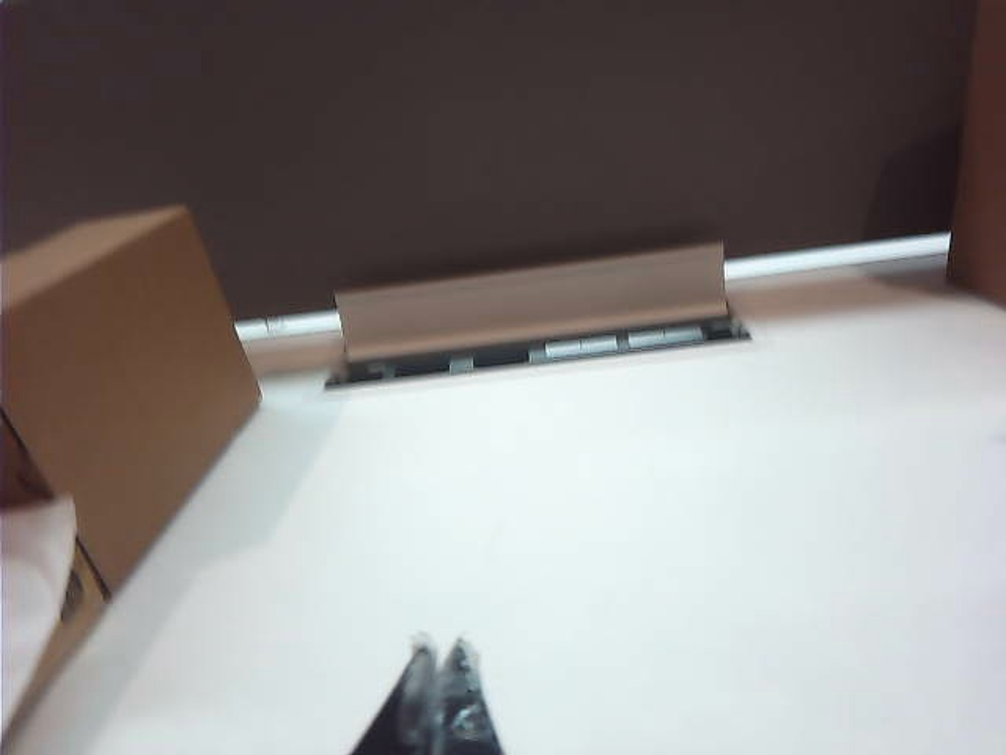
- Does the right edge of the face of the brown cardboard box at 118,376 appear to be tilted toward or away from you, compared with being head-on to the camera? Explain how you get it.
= Normal (right, down, forward): [0.98, -0.13, -0.15]
Result: Away from me.
